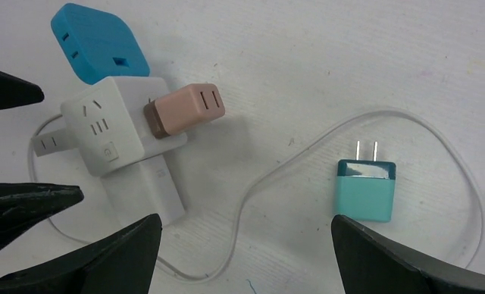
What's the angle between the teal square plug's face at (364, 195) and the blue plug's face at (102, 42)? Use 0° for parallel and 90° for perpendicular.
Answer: 78°.
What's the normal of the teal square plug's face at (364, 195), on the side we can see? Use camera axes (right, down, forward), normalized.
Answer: (-0.29, -0.09, -0.95)
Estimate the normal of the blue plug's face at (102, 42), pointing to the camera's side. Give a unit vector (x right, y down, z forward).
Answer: (0.82, -0.38, -0.42)
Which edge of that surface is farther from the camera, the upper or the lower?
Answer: Upper.
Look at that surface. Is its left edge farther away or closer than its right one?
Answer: Closer.
